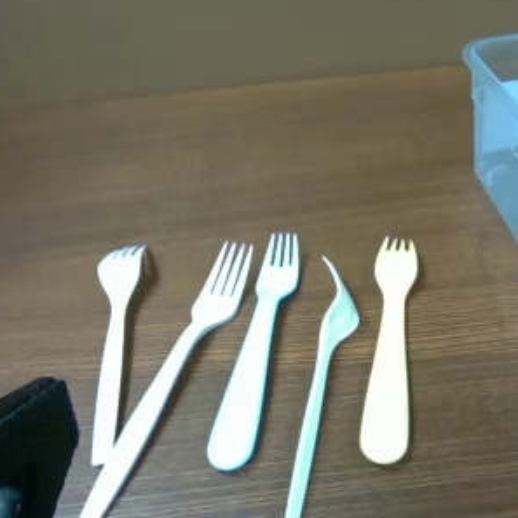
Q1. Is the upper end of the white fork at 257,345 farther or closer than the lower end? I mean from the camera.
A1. farther

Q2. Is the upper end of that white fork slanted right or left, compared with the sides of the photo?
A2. right

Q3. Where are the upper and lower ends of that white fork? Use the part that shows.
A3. 288,232 and 223,470

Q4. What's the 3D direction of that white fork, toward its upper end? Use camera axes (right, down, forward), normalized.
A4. [0.21, -0.66, 0.72]

